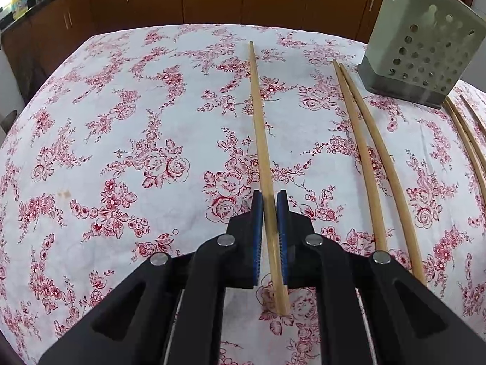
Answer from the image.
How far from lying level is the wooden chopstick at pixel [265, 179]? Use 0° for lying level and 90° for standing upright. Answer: 0 deg
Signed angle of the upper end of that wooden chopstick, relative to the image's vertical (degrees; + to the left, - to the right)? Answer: 7
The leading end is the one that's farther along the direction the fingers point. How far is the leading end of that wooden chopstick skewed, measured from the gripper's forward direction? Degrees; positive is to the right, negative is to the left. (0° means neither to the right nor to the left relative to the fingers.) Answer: -8
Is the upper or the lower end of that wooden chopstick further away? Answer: the upper end
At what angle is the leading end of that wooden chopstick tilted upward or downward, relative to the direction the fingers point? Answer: 37 deg upward
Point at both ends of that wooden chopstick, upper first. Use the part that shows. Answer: [250, 41] and [282, 316]
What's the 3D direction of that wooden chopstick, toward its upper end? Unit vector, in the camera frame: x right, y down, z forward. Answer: x=-0.04, y=-0.88, z=0.47
